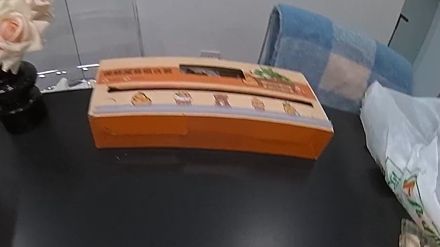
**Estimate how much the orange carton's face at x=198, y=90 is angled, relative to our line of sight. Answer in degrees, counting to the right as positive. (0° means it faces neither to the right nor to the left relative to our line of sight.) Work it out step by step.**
Normal (right, down, forward): x=0.17, y=-0.71, z=-0.68
Result: 10

